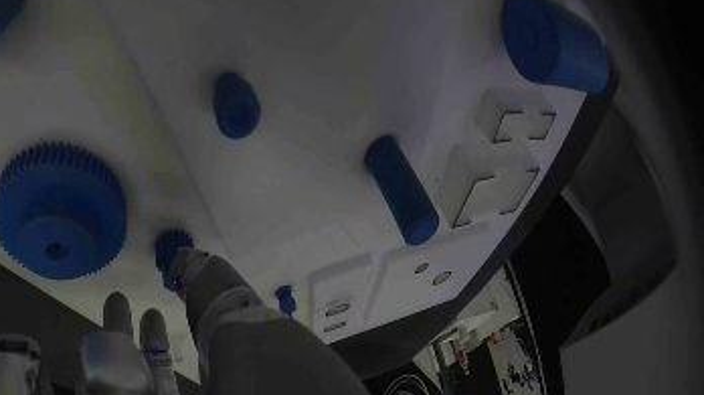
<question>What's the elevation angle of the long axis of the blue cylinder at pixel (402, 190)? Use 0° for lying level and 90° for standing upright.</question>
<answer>85°</answer>
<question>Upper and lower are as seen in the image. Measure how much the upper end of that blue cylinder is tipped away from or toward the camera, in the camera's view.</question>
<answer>Away by 26°</answer>
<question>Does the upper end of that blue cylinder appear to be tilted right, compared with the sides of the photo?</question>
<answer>No</answer>
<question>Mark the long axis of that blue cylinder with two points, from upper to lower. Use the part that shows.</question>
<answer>(375, 143) and (426, 240)</answer>
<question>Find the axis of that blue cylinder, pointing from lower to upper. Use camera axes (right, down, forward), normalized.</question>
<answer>(-0.44, -0.75, 0.50)</answer>
